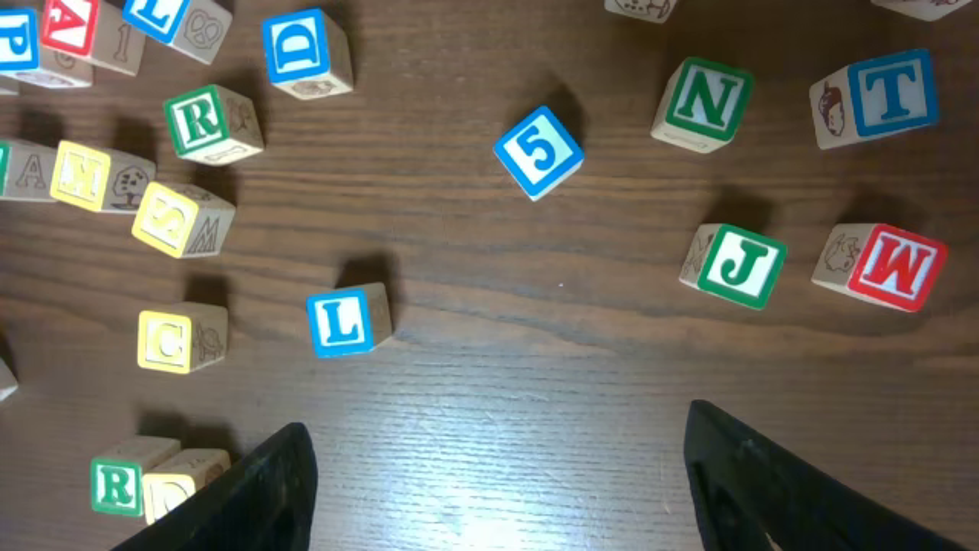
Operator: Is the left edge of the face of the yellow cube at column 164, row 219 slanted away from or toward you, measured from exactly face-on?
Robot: away
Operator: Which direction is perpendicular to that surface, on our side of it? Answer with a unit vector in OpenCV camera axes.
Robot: (-0.12, 0.10, -0.99)
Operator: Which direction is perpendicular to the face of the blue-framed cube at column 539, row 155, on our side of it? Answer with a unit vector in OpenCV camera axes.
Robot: (-0.11, 0.07, -0.99)
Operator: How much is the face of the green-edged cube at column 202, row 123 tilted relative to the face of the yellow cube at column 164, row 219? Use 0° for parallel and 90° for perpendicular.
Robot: 2°
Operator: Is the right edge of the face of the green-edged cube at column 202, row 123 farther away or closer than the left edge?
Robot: closer
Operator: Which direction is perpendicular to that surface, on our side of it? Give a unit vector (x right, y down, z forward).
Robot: (-0.13, 0.12, -0.98)
